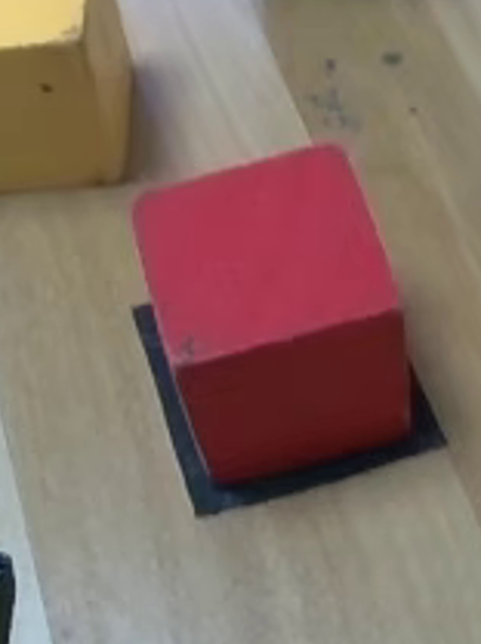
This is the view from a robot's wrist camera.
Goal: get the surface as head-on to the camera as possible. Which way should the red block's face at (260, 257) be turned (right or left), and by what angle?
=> Turn it 7 degrees right
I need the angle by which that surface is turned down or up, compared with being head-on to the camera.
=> 38 degrees up
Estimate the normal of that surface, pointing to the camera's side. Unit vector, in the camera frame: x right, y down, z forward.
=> x=-0.11, y=-0.58, z=-0.81
